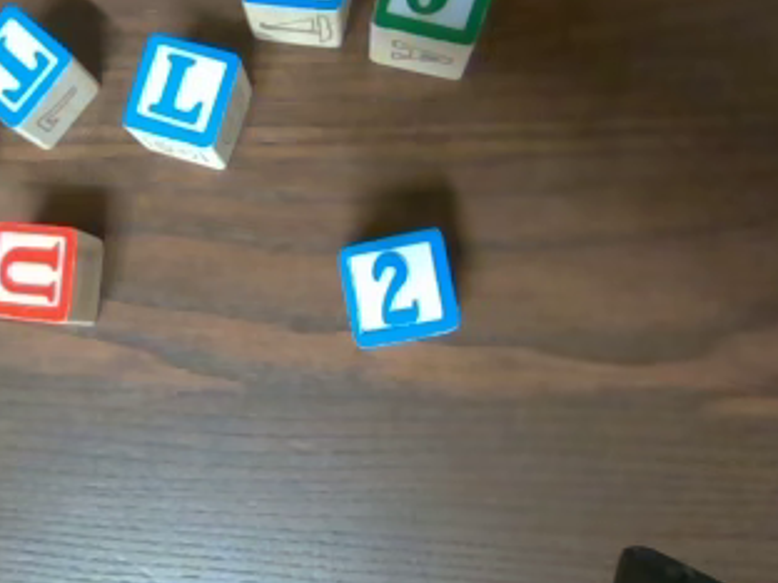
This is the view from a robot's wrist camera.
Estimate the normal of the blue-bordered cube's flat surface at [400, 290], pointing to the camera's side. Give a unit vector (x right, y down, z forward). x=0.01, y=-0.07, z=-1.00
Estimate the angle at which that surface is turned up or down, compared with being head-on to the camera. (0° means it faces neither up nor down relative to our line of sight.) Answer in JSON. {"direction": "up", "degrees": 4}
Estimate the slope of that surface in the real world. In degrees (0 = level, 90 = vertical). 2 deg
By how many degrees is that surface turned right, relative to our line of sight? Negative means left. 1
